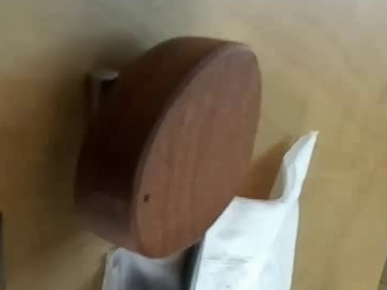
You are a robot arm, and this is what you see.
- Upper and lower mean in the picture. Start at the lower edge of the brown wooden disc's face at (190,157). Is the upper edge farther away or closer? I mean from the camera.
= closer
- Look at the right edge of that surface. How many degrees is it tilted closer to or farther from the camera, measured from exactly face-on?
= farther from the camera by 65°
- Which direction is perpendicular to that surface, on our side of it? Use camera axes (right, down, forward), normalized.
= x=0.88, y=0.25, z=-0.41
